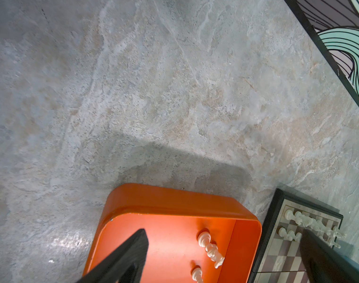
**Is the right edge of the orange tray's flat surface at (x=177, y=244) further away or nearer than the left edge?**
Further away.

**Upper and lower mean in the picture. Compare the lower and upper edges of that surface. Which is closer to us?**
Upper.

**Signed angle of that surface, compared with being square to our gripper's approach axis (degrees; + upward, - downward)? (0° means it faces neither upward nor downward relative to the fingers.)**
16

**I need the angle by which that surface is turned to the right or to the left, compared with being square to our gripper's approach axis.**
30 degrees right.

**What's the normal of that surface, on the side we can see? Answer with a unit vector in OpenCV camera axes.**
x=0.24, y=0.14, z=-0.96

